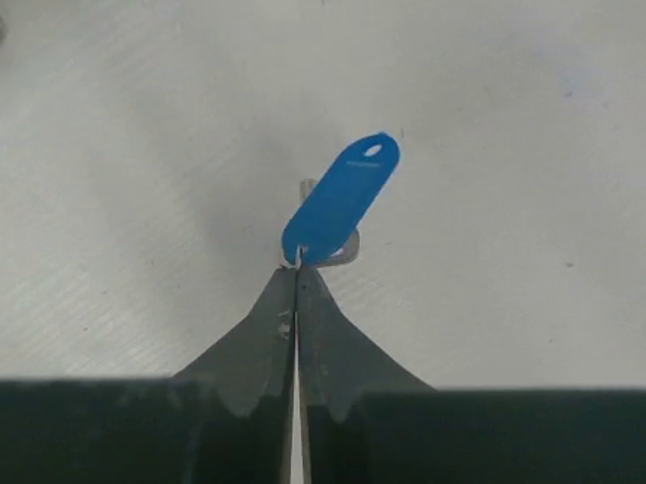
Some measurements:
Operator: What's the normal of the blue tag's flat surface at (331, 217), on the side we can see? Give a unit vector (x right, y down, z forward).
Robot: [-0.30, -0.47, -0.83]
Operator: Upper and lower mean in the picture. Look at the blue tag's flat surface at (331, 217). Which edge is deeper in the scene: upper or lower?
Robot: The upper edge.
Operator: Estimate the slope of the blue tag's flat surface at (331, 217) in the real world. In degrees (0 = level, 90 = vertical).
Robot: 43°.
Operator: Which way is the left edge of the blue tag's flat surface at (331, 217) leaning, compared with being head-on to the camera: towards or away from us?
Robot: Away from us.
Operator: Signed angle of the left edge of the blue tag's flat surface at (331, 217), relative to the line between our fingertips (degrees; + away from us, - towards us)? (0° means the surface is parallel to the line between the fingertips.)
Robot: 19
